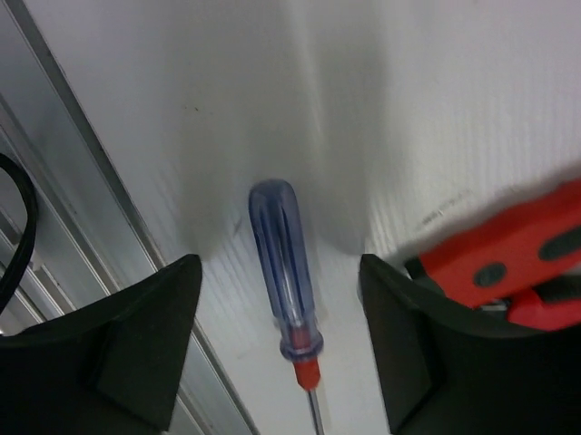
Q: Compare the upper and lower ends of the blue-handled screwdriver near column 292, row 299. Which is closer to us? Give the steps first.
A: Ends: upper column 266, row 180; lower column 321, row 434
Axis, lower to upper (right, down, forward): (-0.17, -0.90, -0.39)
Result: The upper end
